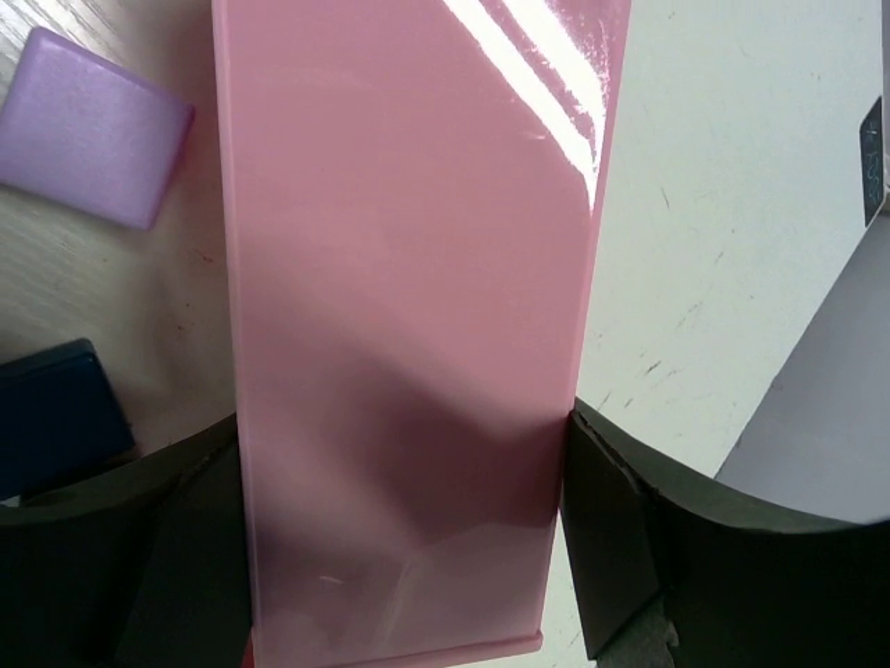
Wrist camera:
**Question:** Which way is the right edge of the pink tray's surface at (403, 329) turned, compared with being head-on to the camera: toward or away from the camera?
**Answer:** Away.

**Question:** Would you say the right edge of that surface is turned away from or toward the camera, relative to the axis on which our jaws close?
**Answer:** Away.

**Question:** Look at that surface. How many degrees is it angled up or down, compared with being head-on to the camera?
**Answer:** Down by 17 degrees.

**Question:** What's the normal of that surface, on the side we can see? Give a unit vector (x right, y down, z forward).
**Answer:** (0.25, 0.30, -0.92)

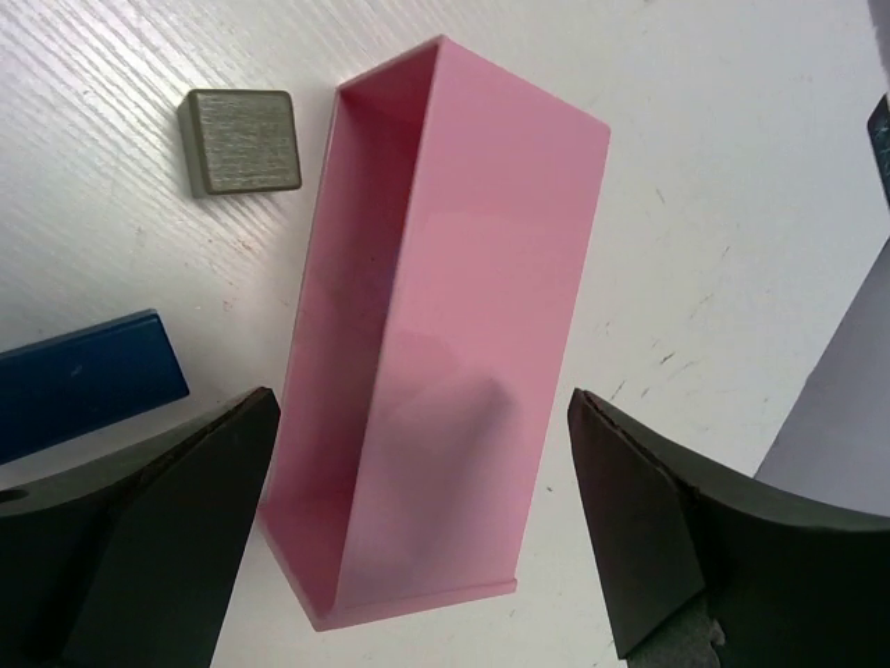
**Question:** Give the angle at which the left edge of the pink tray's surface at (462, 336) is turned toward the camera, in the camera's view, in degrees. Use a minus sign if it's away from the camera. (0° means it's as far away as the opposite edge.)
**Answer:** 34

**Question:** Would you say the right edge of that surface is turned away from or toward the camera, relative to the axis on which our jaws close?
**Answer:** Away.

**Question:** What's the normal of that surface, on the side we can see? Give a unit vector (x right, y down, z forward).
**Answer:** (0.53, 0.18, -0.83)

